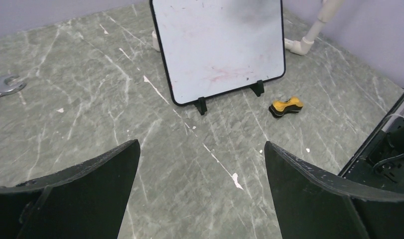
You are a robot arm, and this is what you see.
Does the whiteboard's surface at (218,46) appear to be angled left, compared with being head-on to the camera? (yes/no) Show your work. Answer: Normal (right, down, forward): (0.41, 0.24, -0.88)
Result: No
